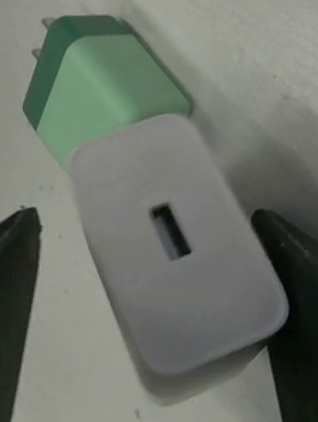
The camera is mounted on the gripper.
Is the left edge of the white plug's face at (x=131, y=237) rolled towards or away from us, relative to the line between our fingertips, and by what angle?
2° away.
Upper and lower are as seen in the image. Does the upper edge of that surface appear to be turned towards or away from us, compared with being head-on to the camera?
Away.
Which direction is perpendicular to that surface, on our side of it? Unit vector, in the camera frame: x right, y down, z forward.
x=-0.03, y=-0.45, z=-0.89
